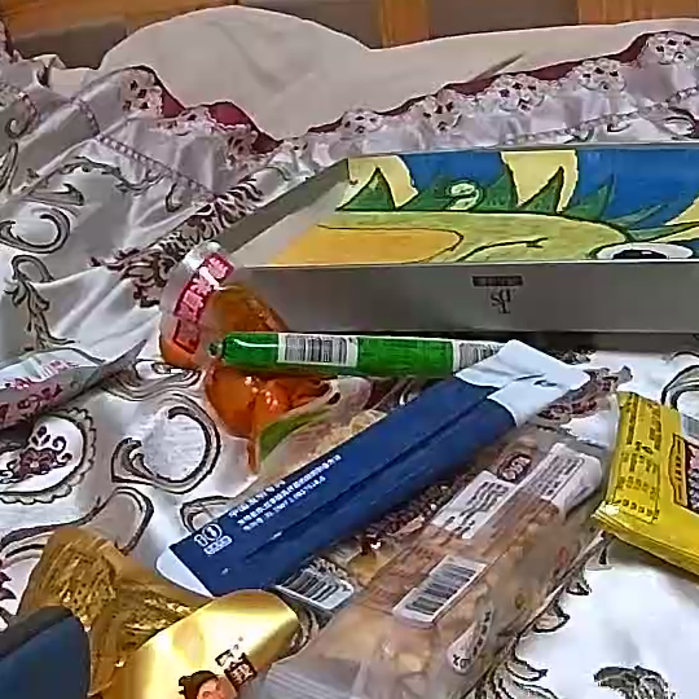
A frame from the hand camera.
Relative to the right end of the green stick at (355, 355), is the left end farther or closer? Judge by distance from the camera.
closer
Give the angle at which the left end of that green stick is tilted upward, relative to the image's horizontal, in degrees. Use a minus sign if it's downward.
1
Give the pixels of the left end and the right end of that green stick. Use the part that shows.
(208, 352) and (501, 359)
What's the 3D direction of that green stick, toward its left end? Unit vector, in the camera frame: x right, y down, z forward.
(-0.99, -0.03, -0.16)
